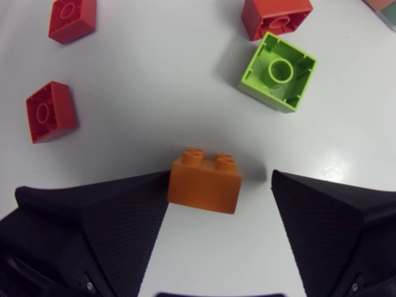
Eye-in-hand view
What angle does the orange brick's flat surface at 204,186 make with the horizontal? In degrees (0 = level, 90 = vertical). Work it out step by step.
Normal (right, down, forward): [-0.10, 0.12, -0.99]
Up: [-0.09, 0.11, -0.99]
Result: 1 deg.
